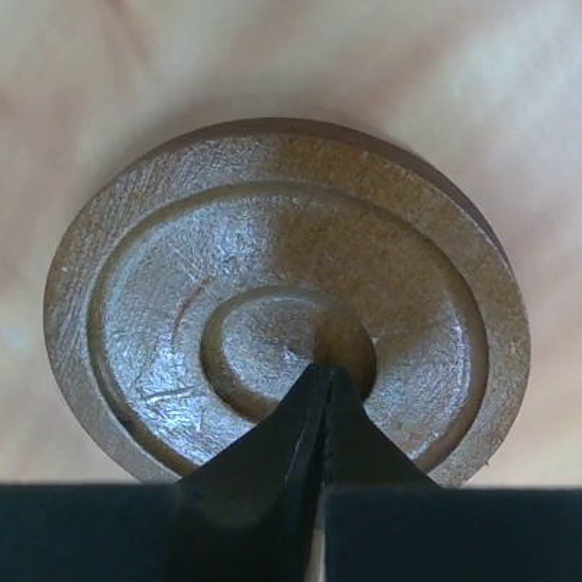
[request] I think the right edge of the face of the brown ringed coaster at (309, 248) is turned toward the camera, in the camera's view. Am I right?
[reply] yes
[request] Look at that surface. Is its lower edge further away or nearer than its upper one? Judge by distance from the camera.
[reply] further away
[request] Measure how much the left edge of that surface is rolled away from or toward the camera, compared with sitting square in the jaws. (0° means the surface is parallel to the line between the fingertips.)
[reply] away by 4 degrees
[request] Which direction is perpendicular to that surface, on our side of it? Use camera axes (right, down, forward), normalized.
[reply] x=-0.16, y=0.42, z=-0.89
